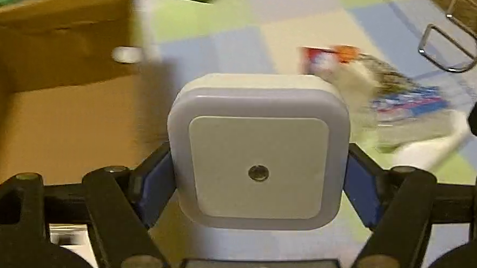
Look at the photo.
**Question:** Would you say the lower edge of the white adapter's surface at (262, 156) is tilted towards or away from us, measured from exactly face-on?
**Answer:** Away

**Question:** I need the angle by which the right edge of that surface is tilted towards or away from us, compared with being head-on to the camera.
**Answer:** Towards by 3 deg

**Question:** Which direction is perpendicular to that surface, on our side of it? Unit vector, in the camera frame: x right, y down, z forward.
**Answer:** [-0.11, 0.45, -0.89]

